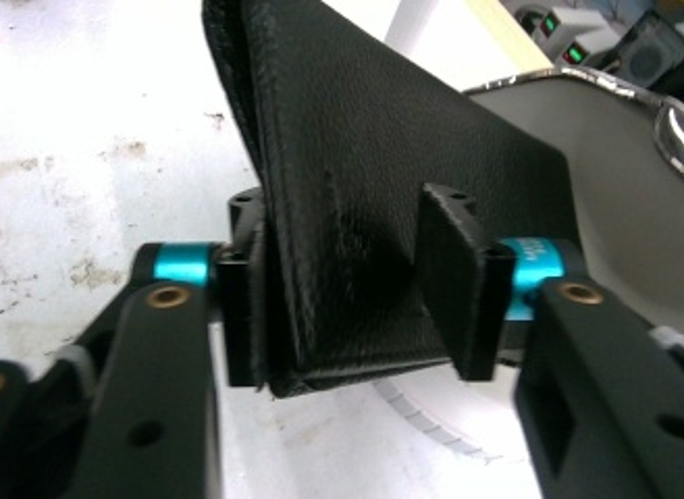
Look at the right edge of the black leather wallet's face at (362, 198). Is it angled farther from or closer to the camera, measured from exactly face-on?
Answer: farther
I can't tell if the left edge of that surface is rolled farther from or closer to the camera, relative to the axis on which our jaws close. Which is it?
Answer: closer
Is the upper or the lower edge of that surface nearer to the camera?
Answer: lower
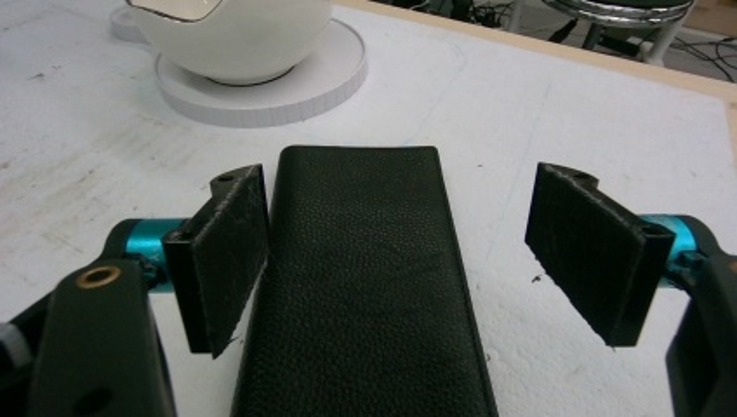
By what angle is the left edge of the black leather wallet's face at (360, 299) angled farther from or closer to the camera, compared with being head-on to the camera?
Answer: 0°
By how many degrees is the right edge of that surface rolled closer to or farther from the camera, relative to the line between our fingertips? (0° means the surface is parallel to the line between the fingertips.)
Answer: 1° farther
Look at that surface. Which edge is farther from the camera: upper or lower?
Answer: upper
